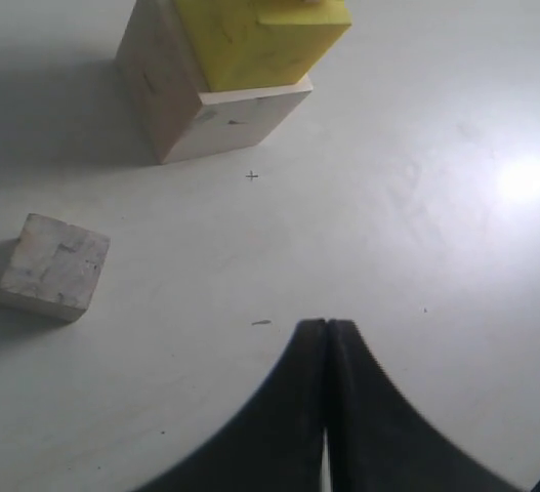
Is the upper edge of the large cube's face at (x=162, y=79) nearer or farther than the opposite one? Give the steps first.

Normal (right, down, forward): [-0.79, 0.30, -0.53]
Result: nearer

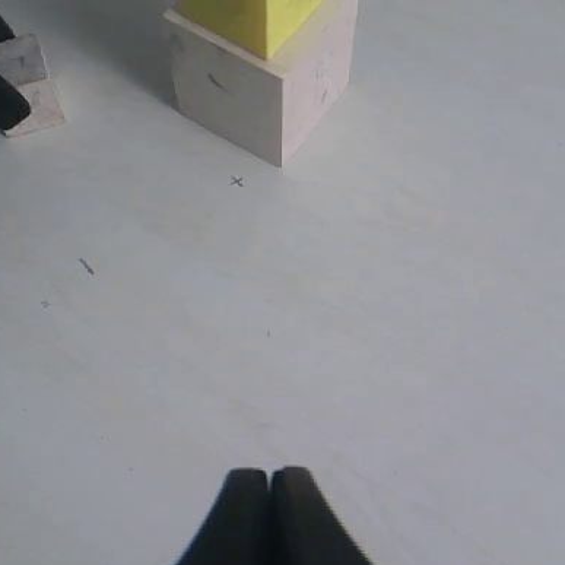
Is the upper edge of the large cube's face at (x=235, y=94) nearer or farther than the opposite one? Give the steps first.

Normal (right, down, forward): [-0.55, 0.74, -0.40]
Result: nearer

